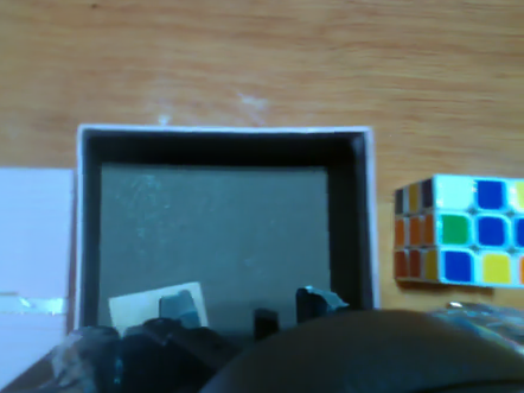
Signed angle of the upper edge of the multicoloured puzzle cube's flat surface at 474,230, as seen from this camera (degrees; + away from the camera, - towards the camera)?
5

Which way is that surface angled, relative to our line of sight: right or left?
right

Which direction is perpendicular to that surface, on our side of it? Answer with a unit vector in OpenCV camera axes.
x=0.15, y=-0.13, z=-0.98

